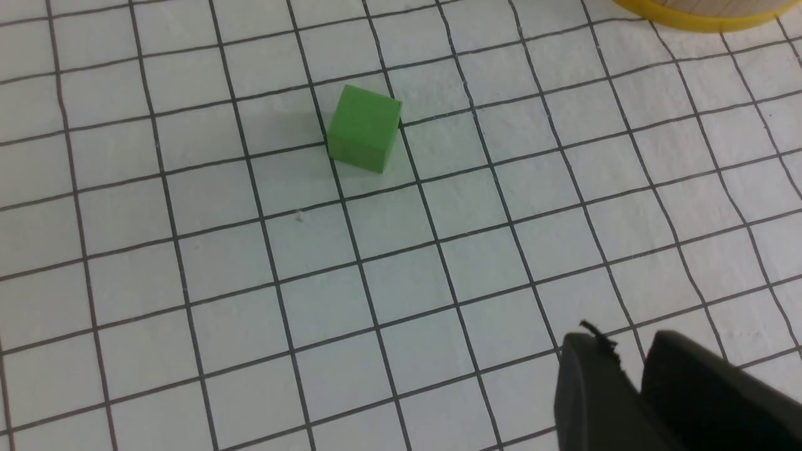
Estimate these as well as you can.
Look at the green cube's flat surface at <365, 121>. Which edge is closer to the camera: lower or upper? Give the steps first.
Normal (right, down, forward): [0.09, -0.23, -0.97]
Result: the lower edge
